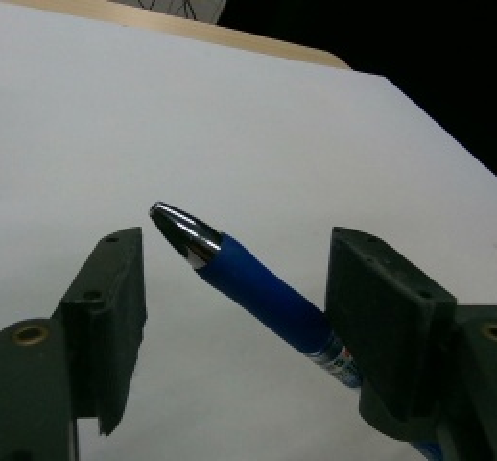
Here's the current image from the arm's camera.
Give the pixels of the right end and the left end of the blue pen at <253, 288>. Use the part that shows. <364, 379> and <153, 205>
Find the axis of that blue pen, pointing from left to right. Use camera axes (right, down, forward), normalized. x=0.69, y=0.61, z=0.38
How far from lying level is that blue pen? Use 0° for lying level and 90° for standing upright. 18 deg
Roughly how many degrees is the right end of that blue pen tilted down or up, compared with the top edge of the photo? 39 deg down
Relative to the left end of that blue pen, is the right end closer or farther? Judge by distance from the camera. farther
